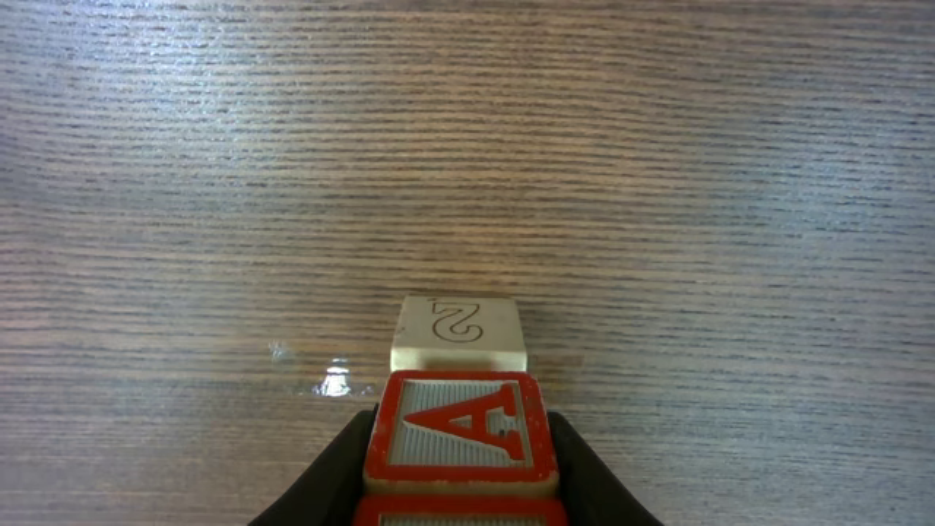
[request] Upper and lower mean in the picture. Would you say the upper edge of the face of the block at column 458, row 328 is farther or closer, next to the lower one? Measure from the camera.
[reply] farther
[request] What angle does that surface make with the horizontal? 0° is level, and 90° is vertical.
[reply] 89 deg
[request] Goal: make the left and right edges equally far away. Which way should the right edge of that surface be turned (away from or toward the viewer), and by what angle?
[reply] turn it toward the viewer by 4 deg
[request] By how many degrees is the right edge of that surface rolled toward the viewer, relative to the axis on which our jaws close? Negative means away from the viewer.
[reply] -2
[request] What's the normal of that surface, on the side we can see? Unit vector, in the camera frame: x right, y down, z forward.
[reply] [0.04, -0.94, -0.33]
